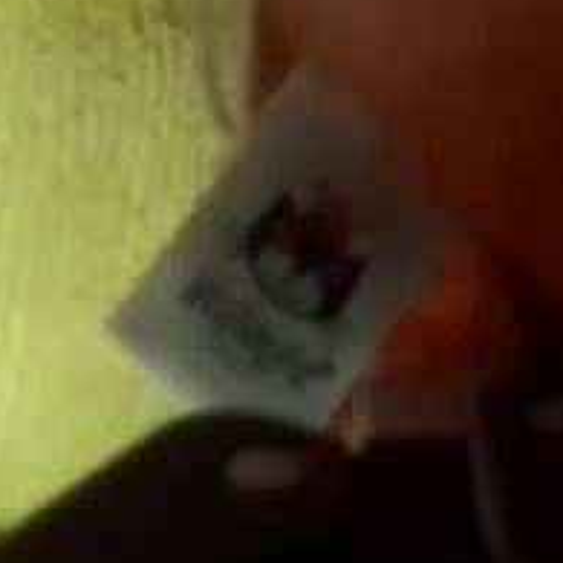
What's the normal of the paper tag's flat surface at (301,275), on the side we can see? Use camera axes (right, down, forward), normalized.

(-0.23, -0.21, -0.95)

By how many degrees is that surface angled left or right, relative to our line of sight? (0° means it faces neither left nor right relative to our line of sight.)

13 degrees left.

